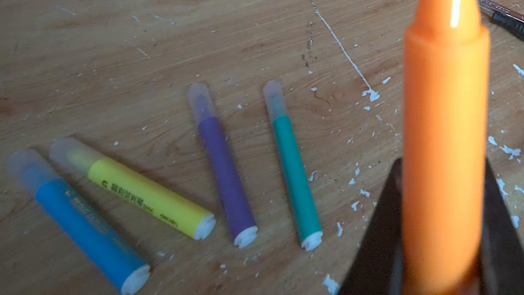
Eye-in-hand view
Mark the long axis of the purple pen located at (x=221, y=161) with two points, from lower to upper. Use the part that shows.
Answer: (x=249, y=244) and (x=195, y=83)
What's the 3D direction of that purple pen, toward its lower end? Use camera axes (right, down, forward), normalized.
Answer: (0.40, 0.80, -0.45)
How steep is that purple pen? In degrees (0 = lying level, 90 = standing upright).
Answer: 1 degree
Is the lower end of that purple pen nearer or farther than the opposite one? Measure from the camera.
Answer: nearer
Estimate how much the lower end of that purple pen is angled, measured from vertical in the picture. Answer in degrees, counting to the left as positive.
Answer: -18
